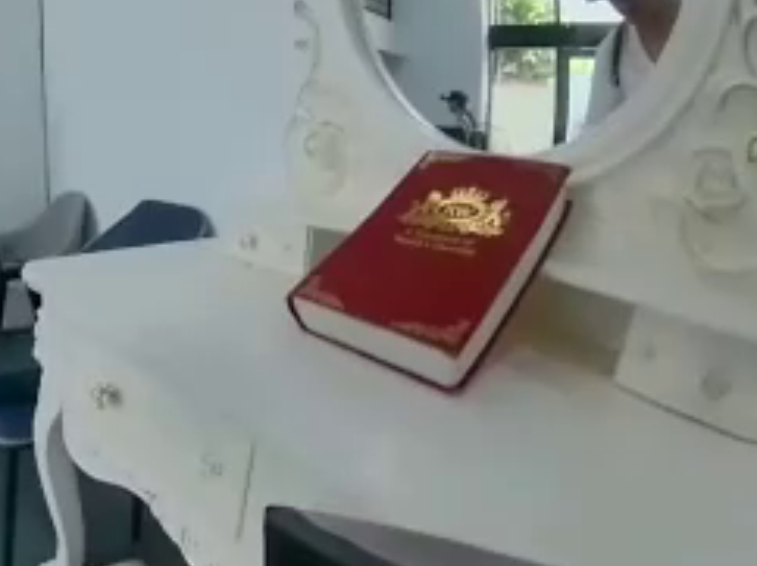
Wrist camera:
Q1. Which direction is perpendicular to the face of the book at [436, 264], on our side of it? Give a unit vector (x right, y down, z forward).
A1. (-0.20, -0.75, -0.63)

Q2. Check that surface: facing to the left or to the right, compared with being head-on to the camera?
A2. left

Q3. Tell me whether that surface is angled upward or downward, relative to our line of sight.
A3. up

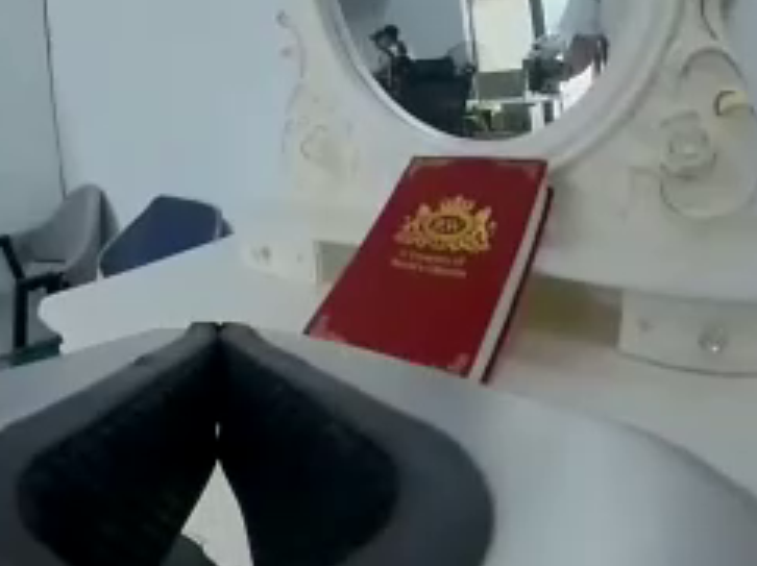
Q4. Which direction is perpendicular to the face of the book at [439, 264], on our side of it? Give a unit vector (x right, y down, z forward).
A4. (-0.35, -0.59, -0.73)

